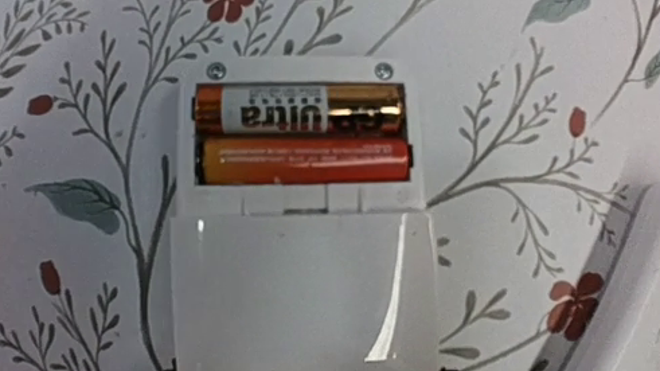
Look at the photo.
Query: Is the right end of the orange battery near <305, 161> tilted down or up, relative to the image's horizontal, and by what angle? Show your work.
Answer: Ends: right <410, 159>; left <200, 162>
Result: up by 1°
